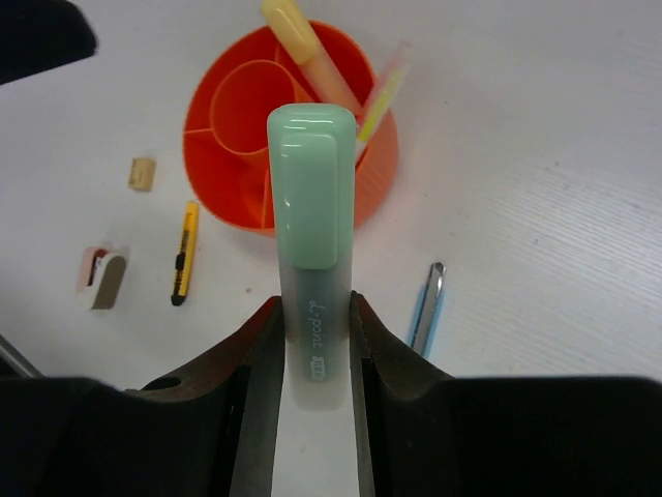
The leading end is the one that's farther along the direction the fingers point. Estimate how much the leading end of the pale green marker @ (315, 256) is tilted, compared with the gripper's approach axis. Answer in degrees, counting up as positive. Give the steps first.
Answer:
Ends: upper (313, 103); lower (317, 409)
Axis, lower to upper (right, down, forward): [0.01, -0.83, -0.56]
Fingers: [0.00, -0.76, 0.65]
Result: 75
